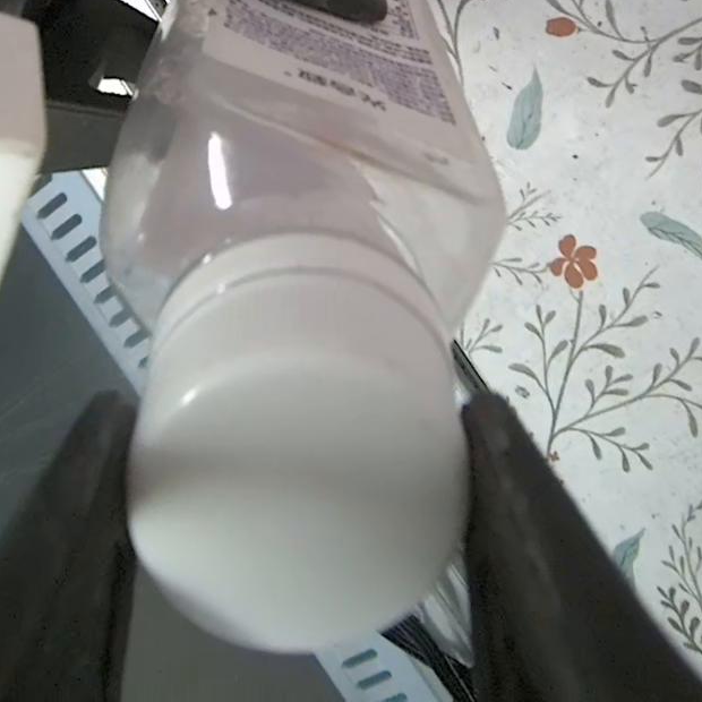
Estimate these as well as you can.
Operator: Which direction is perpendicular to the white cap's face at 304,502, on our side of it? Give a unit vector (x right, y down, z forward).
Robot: (0.07, 0.52, -0.85)
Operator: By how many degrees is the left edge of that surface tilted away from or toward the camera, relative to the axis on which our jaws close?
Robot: toward by 1 degree
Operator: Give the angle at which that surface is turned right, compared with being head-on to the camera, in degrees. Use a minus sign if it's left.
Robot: 1
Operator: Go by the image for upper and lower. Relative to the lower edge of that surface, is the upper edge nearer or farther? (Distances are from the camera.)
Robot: nearer
